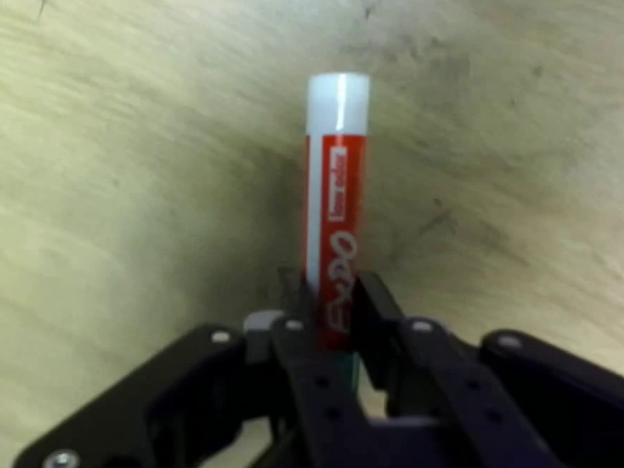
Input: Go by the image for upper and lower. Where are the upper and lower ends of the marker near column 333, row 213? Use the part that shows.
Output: column 335, row 73 and column 330, row 348
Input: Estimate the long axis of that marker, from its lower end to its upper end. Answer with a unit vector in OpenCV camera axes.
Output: (0.01, -0.99, -0.12)
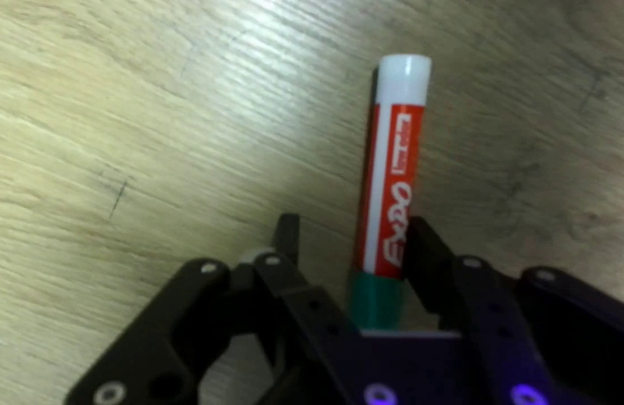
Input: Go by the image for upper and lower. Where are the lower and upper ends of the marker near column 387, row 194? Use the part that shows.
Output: column 370, row 329 and column 406, row 54
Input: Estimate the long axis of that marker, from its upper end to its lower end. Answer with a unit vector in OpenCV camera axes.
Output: (-0.11, 0.99, 0.12)
